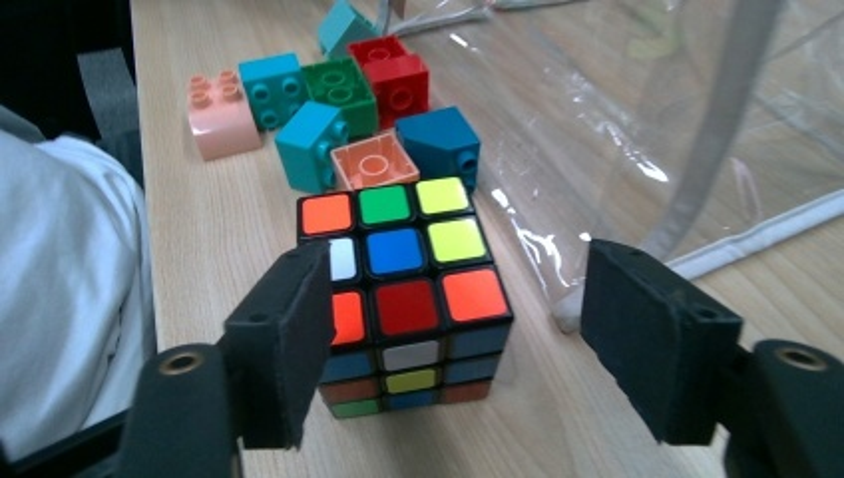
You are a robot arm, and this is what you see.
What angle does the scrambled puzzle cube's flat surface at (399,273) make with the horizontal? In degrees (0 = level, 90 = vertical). 4°.
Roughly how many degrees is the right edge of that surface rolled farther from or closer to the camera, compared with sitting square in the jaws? Closer by 3°.
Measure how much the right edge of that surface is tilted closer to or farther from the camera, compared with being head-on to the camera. Closer by 5°.
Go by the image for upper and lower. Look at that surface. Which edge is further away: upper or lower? Upper.
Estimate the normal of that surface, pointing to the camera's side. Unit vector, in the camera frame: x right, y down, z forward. x=-0.04, y=-0.56, z=-0.83
